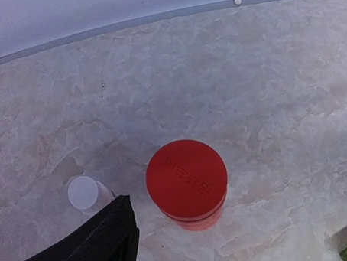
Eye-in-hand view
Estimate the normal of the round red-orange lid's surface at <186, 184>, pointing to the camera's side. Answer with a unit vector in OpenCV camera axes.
[-0.11, -0.40, -0.91]

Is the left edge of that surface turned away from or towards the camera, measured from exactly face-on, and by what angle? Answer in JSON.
{"direction": "away", "degrees": 4}

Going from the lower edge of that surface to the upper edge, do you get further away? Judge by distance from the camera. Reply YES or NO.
YES

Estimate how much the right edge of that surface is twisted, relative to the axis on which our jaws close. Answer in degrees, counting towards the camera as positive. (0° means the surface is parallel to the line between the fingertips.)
-8

